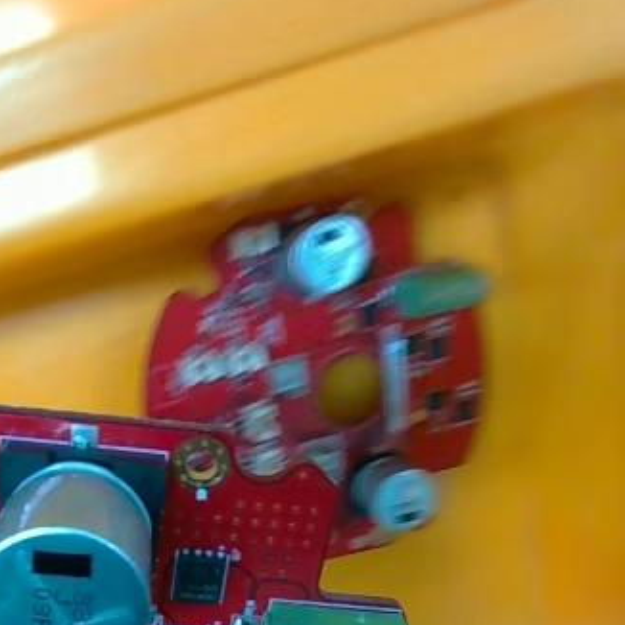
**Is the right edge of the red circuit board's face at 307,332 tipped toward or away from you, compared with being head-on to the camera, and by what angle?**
Away from me by 18 degrees

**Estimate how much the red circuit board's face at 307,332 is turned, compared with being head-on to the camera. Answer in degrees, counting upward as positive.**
-7

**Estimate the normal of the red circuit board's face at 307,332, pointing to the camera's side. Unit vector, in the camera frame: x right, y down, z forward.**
(0.31, 0.09, -0.95)

